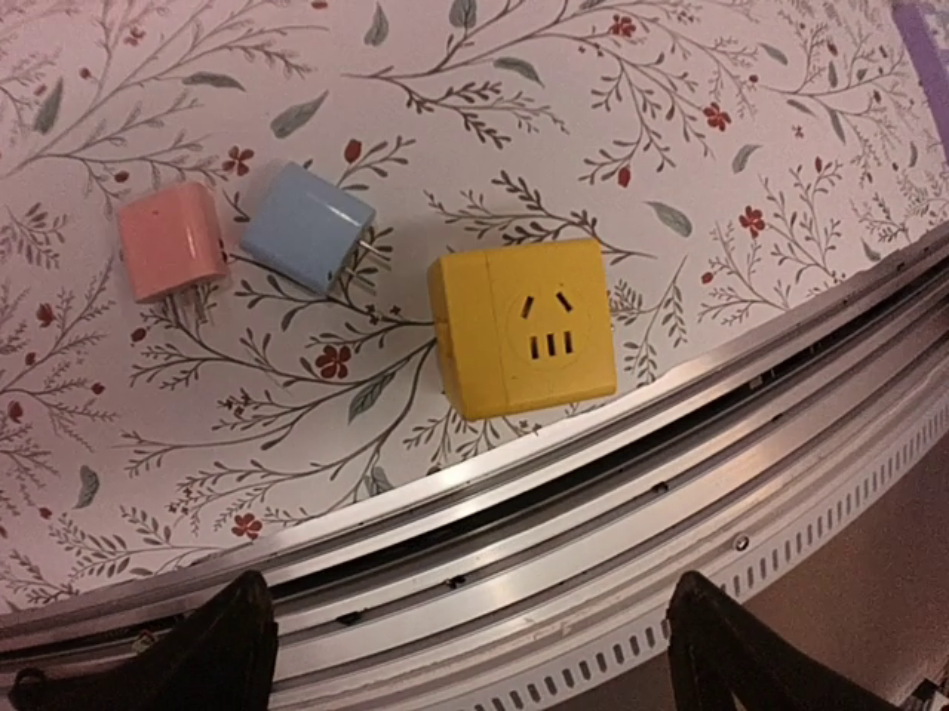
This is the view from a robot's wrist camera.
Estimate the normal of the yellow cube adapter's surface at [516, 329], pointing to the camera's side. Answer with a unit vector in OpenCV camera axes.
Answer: (0.16, 0.08, -0.98)
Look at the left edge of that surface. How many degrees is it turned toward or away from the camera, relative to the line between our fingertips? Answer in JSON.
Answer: {"direction": "toward", "degrees": 9}
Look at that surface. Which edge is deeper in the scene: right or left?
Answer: right
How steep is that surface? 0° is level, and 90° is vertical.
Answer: 1°
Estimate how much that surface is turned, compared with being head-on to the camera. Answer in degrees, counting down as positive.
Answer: 1
